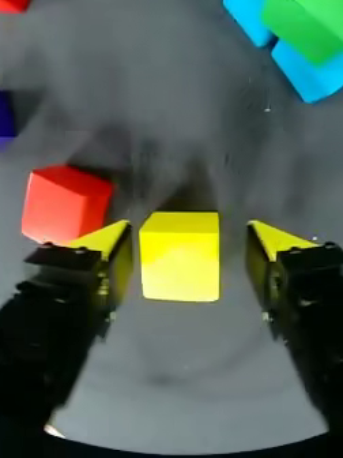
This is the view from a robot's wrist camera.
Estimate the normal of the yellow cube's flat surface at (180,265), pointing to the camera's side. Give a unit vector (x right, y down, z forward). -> (-0.12, 0.29, -0.95)
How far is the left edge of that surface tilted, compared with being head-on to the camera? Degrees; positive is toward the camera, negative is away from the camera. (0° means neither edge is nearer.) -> -6
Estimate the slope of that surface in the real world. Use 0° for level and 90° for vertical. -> 2°.
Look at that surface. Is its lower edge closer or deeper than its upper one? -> Deeper.
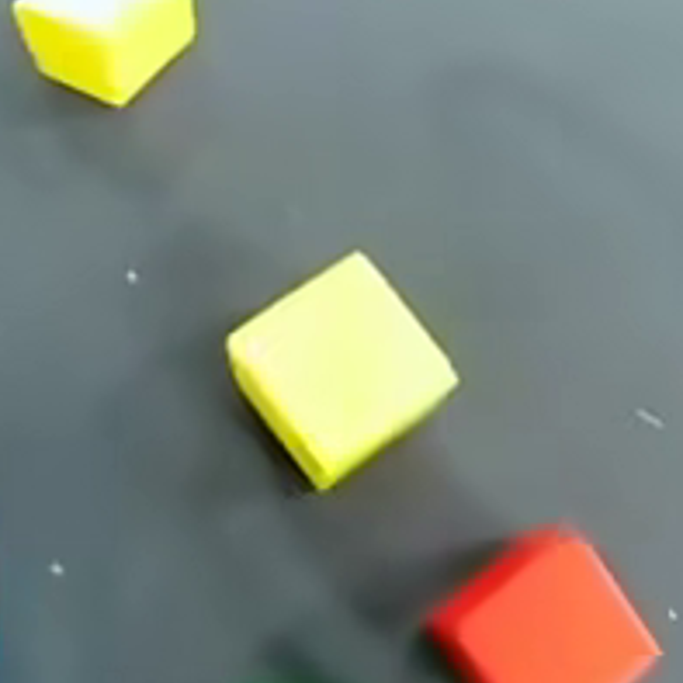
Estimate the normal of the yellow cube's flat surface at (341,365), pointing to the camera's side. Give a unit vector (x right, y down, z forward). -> (0.07, -0.32, -0.95)
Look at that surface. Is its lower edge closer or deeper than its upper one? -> Closer.
